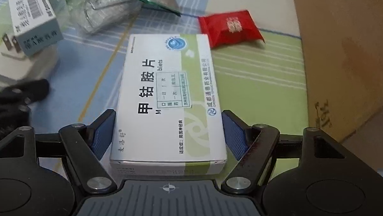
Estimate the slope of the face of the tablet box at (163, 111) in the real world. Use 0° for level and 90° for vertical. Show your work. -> Normal (right, down, forward): (0.07, -0.51, -0.86)
Up: (0.11, -0.47, -0.88)
Result: 4°
